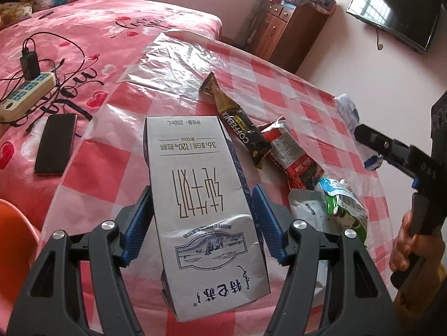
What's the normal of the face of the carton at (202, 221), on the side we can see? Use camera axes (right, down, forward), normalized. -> x=0.28, y=-0.48, z=-0.83
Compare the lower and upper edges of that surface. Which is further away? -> the upper edge
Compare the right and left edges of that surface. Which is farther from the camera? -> the right edge
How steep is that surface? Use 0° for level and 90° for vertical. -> 6°
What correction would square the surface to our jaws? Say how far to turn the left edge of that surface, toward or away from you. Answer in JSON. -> {"turn": "away", "degrees": 10}
